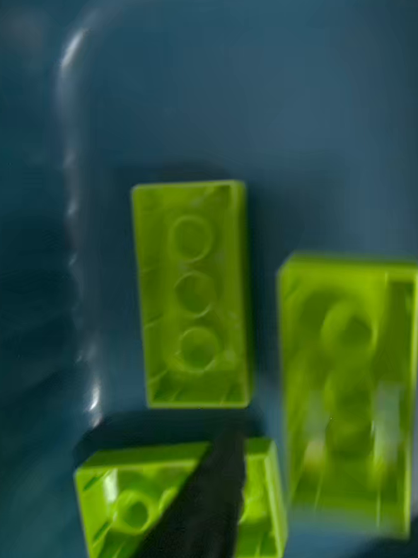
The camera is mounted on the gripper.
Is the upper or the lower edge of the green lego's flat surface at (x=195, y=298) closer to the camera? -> the upper edge
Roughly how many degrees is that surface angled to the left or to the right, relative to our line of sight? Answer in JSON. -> {"direction": "left", "degrees": 22}
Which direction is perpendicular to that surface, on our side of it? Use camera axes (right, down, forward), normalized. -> [-0.33, 0.23, -0.92]
